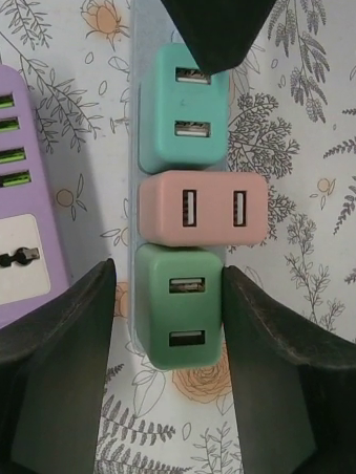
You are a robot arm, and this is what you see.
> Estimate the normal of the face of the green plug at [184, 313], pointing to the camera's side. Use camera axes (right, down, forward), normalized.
[0.18, 0.06, -0.98]
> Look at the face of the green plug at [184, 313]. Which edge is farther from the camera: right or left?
the right edge
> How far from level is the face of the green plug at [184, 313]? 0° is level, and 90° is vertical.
3 degrees
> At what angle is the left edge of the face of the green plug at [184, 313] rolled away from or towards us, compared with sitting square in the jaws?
towards us by 10 degrees
